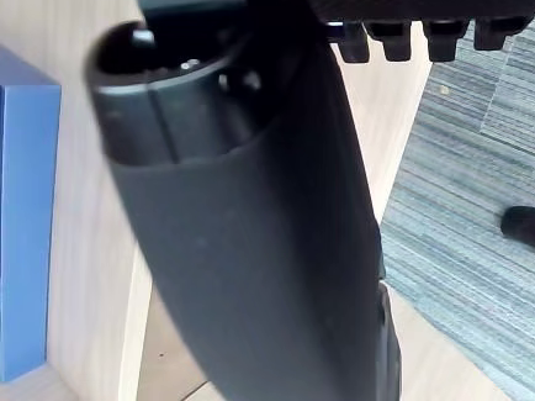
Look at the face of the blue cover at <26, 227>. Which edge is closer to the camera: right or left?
the left edge

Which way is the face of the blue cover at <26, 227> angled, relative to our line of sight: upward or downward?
down

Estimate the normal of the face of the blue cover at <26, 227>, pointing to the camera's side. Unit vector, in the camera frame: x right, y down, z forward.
(0.64, 0.49, -0.59)

